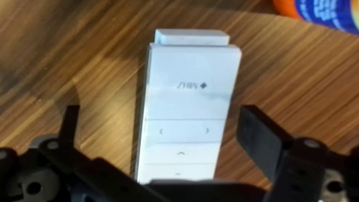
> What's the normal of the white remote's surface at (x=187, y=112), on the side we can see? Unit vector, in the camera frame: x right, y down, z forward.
x=0.25, y=0.45, z=-0.86
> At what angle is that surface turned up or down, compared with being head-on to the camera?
down by 30 degrees
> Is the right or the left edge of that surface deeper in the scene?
right
